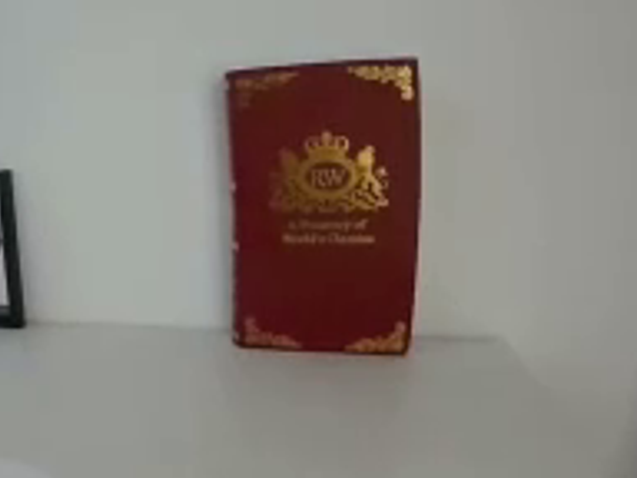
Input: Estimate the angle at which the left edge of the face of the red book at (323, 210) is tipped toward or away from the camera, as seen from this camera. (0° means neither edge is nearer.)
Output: Toward the camera by 2°.
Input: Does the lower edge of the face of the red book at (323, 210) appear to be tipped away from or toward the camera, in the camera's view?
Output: Away from the camera.
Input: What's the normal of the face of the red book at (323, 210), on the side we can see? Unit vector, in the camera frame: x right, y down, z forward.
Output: x=0.02, y=0.19, z=-0.98
